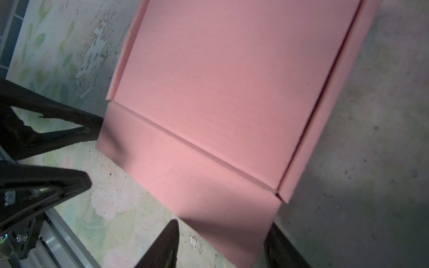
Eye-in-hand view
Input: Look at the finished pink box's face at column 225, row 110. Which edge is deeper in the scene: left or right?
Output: left
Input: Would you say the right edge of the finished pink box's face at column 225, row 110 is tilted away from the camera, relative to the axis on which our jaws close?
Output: no
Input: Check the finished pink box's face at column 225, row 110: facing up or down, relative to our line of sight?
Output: up
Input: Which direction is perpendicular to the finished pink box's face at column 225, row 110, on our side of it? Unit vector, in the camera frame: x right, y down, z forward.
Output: x=-0.41, y=-0.14, z=-0.90
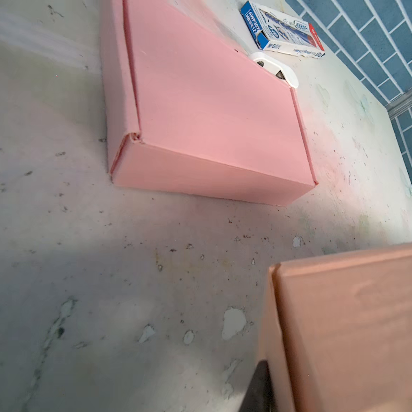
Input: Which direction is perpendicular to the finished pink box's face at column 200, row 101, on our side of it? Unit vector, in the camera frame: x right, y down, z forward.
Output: x=0.47, y=-0.37, z=-0.80
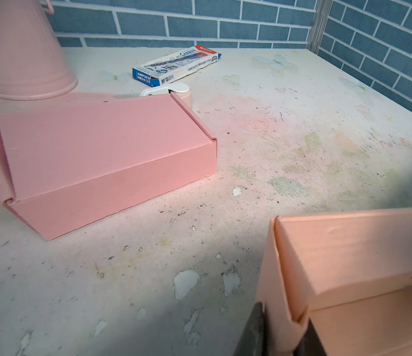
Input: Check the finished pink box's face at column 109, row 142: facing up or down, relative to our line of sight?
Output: up
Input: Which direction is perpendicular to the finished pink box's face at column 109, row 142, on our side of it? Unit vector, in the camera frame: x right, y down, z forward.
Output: x=-0.02, y=-0.70, z=-0.71
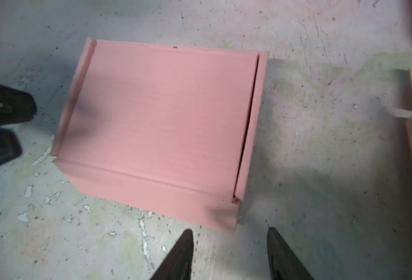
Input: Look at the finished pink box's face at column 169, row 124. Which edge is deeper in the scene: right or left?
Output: left
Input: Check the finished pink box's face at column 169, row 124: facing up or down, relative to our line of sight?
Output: up
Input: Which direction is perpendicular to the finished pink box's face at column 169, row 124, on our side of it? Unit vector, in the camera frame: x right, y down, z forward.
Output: x=-0.25, y=-0.23, z=-0.94
